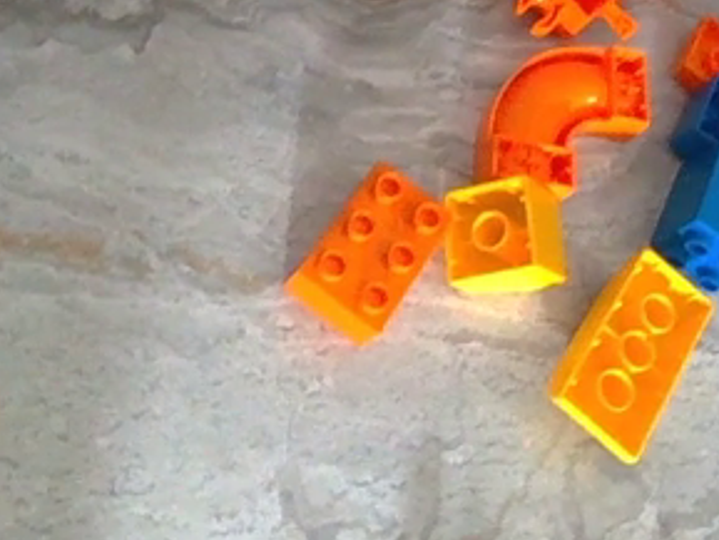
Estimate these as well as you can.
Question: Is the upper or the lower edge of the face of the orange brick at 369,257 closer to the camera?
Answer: Lower

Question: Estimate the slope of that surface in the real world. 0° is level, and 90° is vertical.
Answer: 2 deg

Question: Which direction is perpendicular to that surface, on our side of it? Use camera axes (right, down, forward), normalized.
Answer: (0.25, -0.26, -0.93)

